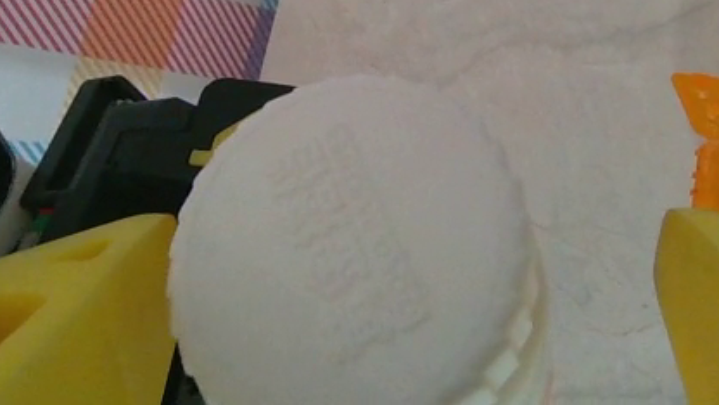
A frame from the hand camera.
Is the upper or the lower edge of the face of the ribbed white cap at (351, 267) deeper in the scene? Upper.
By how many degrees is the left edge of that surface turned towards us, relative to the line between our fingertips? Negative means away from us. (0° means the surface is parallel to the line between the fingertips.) -3
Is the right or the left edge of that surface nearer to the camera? Right.
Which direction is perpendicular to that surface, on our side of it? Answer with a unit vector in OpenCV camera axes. (-0.13, -0.30, -0.95)
